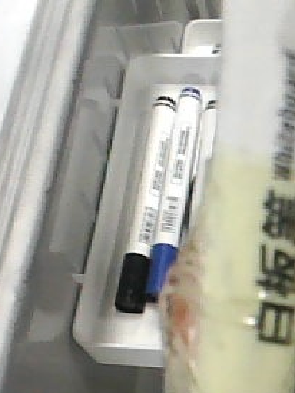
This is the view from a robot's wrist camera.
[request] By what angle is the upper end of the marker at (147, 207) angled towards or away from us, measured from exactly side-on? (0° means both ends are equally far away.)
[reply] away from us by 32°
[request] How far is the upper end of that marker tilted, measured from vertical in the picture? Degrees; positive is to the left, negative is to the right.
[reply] -10
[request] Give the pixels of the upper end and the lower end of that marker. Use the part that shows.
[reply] (166, 96) and (127, 312)
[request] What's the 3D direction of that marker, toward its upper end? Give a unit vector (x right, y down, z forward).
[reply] x=0.16, y=-0.83, z=0.53
